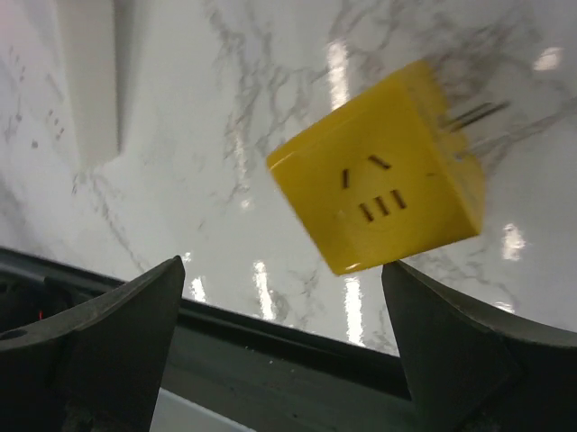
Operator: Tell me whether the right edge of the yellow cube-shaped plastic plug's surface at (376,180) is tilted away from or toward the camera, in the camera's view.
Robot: Toward
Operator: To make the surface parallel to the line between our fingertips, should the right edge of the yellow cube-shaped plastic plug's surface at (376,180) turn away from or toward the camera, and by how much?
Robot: Turn it away from the camera by 27°
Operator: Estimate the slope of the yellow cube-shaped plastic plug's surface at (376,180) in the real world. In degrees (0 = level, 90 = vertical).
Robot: 1°
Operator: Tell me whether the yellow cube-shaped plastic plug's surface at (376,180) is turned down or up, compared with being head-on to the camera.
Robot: Down
